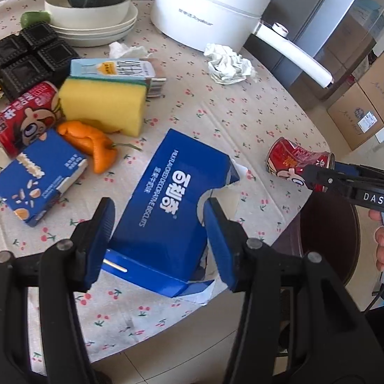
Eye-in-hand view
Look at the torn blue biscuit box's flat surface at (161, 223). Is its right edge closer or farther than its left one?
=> farther
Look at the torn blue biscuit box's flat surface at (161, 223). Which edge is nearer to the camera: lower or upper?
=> the lower edge
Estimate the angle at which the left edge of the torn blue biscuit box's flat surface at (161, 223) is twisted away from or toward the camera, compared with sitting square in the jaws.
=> 11 degrees toward the camera
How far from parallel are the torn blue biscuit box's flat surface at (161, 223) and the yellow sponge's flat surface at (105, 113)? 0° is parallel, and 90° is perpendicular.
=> 88 degrees
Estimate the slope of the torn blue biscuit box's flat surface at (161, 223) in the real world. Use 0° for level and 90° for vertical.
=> 7 degrees
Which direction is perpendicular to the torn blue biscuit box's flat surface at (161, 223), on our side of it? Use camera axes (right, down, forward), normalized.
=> x=0.34, y=-0.42, z=-0.84
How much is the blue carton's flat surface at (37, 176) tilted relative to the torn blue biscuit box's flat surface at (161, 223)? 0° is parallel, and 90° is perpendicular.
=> 5 degrees
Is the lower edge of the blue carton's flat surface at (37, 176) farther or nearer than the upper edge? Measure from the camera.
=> nearer
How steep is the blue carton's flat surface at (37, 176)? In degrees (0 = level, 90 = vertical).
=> 2 degrees
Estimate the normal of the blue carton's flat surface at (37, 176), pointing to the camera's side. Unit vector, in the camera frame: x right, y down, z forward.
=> x=0.38, y=-0.33, z=-0.86
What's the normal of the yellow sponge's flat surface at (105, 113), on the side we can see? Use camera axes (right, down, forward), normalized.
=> x=0.03, y=0.92, z=-0.40
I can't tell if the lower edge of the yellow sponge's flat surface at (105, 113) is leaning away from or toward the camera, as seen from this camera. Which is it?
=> away from the camera
